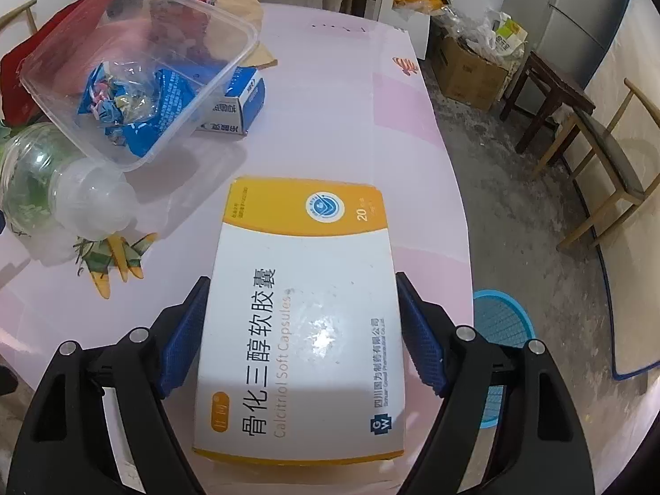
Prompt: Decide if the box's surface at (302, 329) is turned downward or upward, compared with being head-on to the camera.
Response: Up

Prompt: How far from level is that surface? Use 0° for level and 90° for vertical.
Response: 5 degrees

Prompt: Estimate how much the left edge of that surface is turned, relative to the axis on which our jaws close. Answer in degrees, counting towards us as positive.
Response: 4

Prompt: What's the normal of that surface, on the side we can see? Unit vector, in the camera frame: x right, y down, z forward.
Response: x=0.16, y=-0.51, z=-0.84

